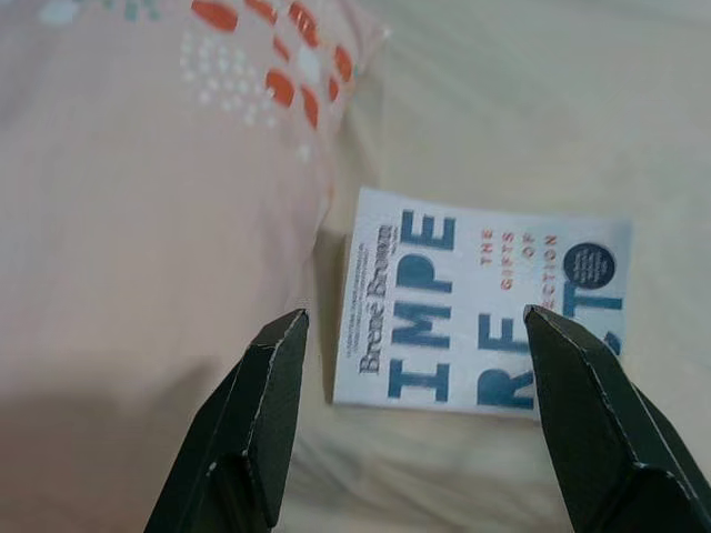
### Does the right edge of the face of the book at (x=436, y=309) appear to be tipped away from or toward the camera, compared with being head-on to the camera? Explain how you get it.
Normal (right, down, forward): [0.14, -0.21, -0.97]
Result: away from the camera

